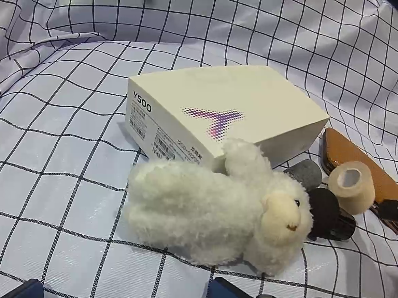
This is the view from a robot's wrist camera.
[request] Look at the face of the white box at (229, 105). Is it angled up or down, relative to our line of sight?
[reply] Up
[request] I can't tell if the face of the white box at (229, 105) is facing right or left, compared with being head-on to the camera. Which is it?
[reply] Right
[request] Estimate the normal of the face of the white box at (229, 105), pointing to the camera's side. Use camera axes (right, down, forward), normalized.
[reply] [0.28, -0.70, -0.65]
